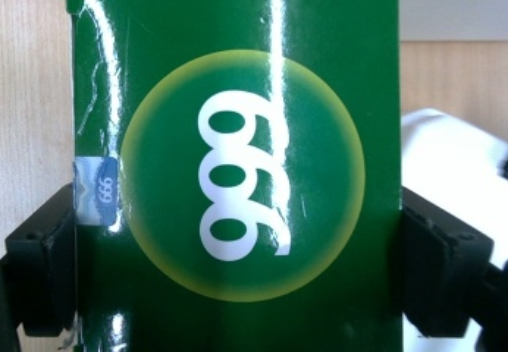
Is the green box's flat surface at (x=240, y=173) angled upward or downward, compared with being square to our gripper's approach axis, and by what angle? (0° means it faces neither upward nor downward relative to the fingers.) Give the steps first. Normal (right, down, forward): (0.16, 0.01, -0.99)
Fingers: (-0.15, -0.31, 0.94)
Result: 17 degrees upward
